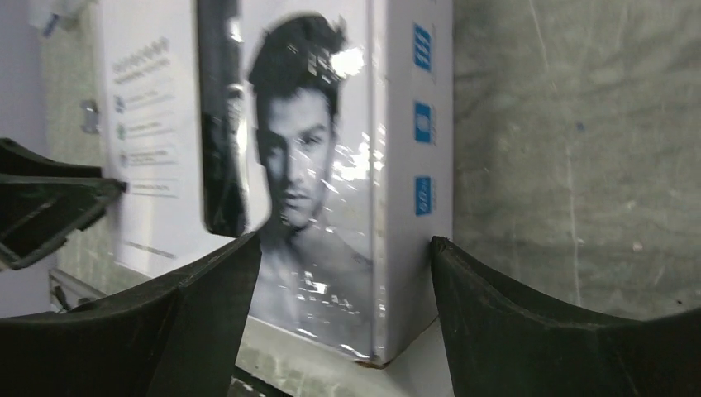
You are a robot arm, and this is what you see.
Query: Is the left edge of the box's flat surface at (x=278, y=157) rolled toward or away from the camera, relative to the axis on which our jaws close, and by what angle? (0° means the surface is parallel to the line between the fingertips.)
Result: Away from the camera by 38 deg.
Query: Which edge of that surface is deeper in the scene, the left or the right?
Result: The left edge.
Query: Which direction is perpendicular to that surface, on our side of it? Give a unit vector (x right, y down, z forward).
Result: [-0.63, 0.07, -0.77]
